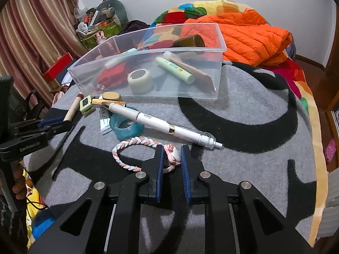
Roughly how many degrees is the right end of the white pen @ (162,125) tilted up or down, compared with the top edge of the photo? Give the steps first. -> Ends: right (223,146); left (102,103)
Result: 20° down.
